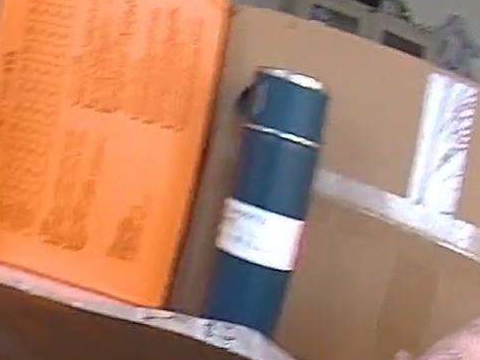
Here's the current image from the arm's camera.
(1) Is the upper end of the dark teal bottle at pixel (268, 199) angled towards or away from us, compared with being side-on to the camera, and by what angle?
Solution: towards by 5 degrees
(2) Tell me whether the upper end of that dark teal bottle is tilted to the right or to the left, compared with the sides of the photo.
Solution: right
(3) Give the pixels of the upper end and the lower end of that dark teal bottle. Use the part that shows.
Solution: (292, 71) and (235, 326)
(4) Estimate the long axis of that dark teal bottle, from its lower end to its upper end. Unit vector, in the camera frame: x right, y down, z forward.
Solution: [0.24, -0.97, -0.07]
